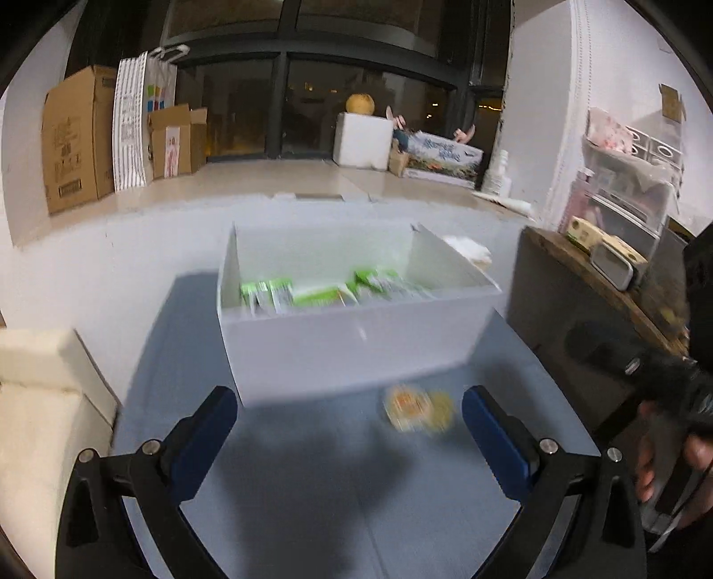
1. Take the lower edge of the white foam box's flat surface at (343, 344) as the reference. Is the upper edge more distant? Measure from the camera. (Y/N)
N
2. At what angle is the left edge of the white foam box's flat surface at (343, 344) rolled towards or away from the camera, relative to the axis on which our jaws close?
towards by 17°
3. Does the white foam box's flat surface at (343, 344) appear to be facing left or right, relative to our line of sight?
right
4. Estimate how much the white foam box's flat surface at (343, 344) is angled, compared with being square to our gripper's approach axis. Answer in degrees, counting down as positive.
25
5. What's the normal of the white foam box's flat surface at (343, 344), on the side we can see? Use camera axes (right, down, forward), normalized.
x=0.32, y=0.56, z=-0.76
